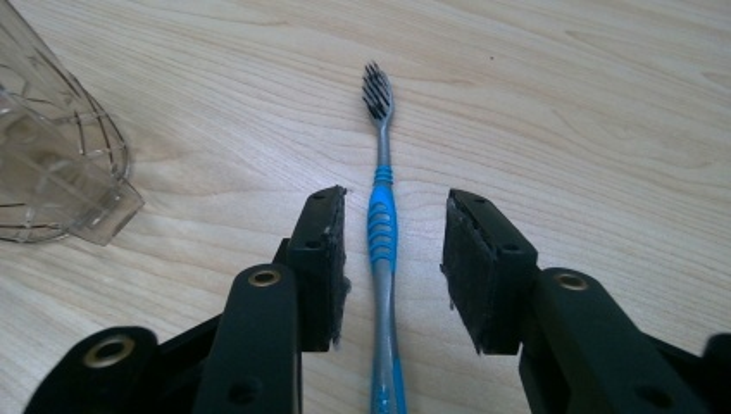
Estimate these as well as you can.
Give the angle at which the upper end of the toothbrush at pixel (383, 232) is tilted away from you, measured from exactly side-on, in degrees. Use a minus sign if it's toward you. 27
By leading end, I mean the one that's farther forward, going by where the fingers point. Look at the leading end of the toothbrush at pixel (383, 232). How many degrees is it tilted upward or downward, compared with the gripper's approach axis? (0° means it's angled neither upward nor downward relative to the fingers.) Upward by 46°.
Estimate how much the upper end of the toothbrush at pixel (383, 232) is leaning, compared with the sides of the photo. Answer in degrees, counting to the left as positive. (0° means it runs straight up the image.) 1
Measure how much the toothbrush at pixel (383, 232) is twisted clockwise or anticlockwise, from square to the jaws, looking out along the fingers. 0°.
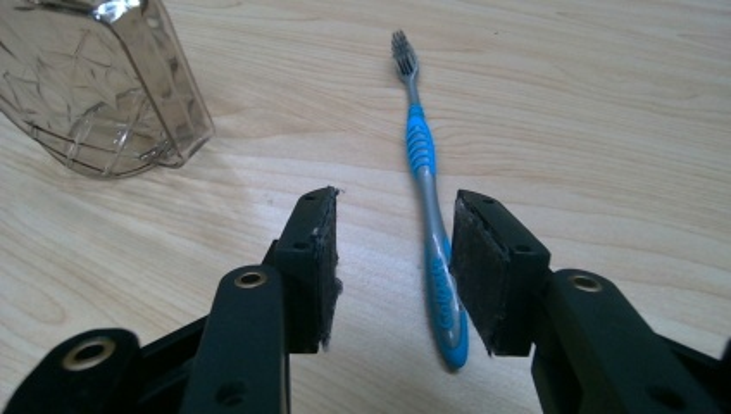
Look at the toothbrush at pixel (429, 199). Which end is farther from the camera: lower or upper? The upper end.
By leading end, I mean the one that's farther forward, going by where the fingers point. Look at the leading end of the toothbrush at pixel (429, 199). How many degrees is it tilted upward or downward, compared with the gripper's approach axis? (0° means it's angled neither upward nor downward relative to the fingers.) Upward by 38°.
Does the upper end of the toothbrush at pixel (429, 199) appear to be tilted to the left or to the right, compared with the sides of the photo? To the left.
